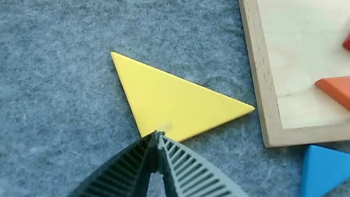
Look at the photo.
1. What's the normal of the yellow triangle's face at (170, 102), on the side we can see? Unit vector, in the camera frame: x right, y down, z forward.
x=0.00, y=-0.24, z=-0.97
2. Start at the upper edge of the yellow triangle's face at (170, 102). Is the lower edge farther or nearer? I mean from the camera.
Nearer
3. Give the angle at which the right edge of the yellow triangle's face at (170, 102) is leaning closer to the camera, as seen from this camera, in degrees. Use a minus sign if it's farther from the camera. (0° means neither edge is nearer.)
1
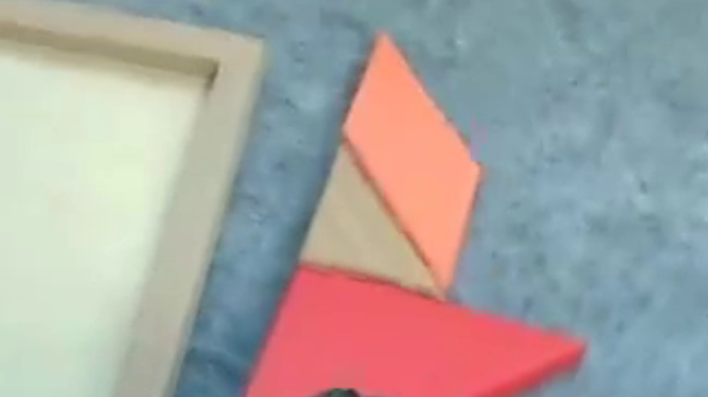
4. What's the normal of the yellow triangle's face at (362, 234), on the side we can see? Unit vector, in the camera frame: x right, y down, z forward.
x=0.05, y=-0.51, z=-0.86
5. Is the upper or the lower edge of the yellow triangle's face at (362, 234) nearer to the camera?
Lower
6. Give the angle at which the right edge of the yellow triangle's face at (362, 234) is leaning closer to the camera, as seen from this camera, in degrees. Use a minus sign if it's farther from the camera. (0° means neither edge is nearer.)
-4
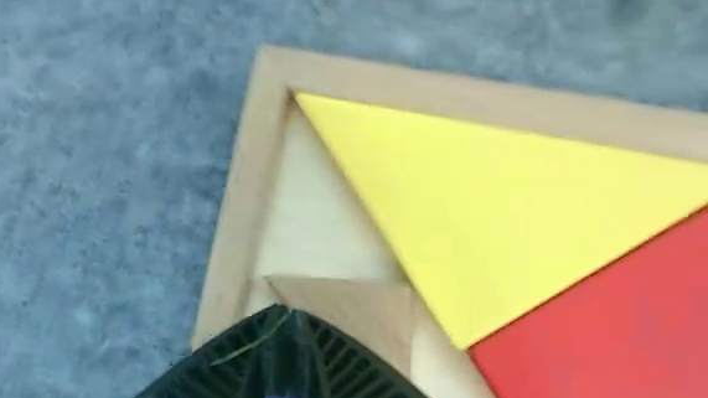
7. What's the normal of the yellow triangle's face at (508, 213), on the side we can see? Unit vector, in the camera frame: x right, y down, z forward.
x=-0.14, y=-0.11, z=-0.98
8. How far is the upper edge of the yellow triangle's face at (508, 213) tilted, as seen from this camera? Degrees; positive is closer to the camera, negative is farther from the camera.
-5
